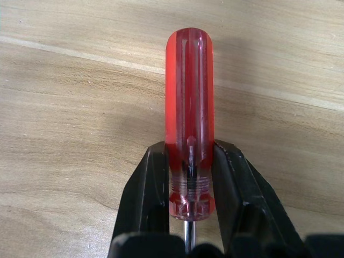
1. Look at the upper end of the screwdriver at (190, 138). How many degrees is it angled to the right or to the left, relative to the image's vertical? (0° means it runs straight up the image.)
0 degrees
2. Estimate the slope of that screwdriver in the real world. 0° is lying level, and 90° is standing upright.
8 degrees
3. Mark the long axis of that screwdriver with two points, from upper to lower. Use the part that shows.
(189, 28) and (190, 252)
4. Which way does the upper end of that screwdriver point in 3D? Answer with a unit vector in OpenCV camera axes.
x=-0.01, y=-1.00, z=0.02
